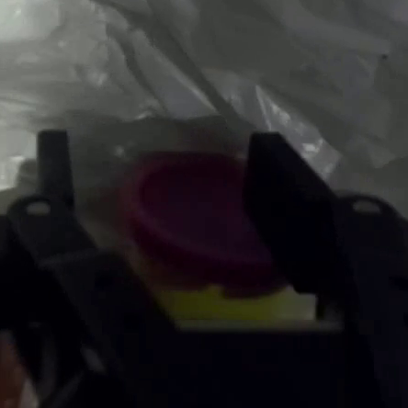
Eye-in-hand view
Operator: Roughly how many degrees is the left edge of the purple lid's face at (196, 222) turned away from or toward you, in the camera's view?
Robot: 8° toward
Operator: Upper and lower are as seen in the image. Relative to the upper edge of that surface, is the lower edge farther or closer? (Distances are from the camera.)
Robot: closer
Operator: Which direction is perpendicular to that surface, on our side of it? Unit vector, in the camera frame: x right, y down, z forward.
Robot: x=0.09, y=-0.78, z=-0.62
